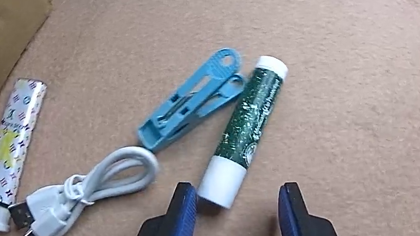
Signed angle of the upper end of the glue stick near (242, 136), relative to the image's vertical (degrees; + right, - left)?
24
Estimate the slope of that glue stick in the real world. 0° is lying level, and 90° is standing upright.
0 deg
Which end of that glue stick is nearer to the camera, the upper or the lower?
The lower end
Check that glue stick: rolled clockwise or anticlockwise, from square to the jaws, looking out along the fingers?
Clockwise
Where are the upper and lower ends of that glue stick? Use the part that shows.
(276, 58) and (207, 213)
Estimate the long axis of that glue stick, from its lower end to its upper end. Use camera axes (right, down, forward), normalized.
[0.42, -0.86, 0.30]
